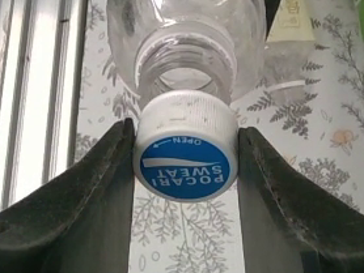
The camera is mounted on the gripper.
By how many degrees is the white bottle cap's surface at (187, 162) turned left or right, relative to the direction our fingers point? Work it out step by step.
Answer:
Normal (right, down, forward): [-0.06, 0.56, -0.83]
Fingers: [0.02, -0.84, 0.55]
Result: Left by 2°
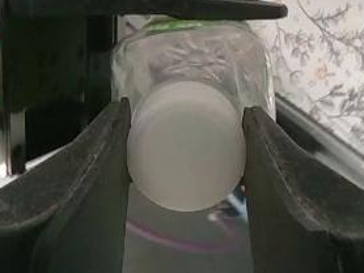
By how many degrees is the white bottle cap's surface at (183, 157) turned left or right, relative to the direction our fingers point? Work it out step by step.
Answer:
Normal (right, down, forward): [0.02, 0.30, -0.96]
Fingers: [0.02, -0.86, 0.51]
Result: Right by 3°
